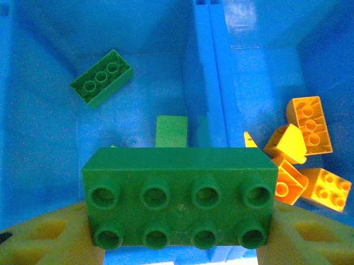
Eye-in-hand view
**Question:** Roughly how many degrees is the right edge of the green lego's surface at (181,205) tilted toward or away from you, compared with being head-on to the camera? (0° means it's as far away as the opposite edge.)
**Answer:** away by 3°

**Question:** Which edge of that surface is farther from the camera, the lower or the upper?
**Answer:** lower

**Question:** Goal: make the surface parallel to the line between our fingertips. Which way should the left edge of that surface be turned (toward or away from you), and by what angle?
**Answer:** turn it away from me by 2°

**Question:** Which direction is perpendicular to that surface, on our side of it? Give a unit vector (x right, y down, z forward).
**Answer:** (0.02, 0.33, -0.95)

